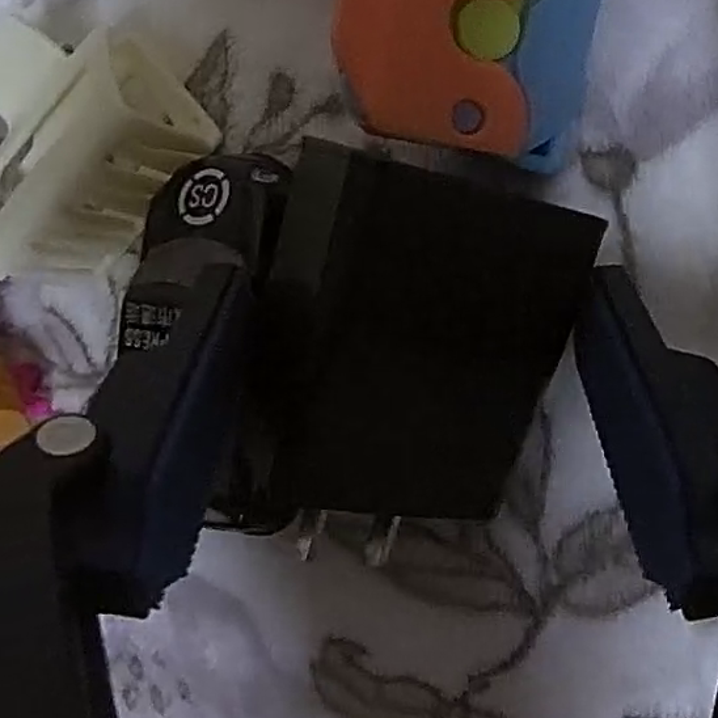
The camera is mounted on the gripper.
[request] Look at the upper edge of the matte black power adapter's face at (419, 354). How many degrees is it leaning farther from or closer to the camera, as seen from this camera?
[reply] 27 degrees closer
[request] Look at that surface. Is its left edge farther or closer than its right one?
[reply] Closer
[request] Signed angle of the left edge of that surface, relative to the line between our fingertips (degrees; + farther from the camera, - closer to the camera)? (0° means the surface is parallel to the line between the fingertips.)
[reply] -16
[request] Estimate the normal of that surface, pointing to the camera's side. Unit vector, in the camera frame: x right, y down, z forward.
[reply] x=0.23, y=0.44, z=-0.87
